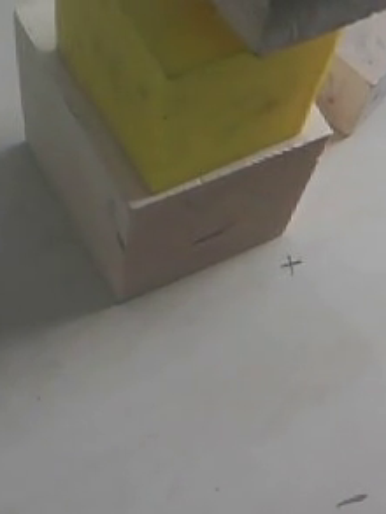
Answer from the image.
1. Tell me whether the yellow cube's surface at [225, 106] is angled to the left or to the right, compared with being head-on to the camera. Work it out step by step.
Normal (right, down, forward): (0.48, 0.81, -0.34)
Result: right
